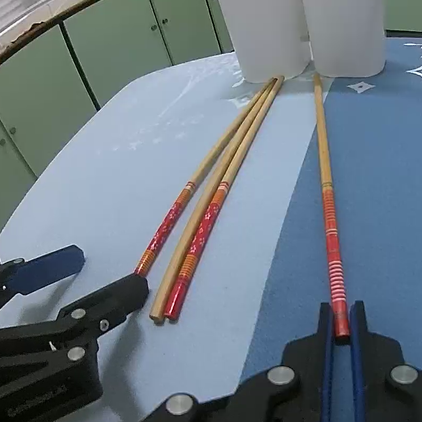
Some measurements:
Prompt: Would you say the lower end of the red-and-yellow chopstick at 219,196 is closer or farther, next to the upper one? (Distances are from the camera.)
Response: closer

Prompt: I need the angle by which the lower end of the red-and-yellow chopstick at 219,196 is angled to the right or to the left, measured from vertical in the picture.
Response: 25 degrees left

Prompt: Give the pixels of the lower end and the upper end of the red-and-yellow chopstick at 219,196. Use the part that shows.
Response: 169,319 and 283,78

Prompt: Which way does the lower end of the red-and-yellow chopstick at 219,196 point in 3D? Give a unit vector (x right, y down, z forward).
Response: (-0.35, 0.75, -0.57)

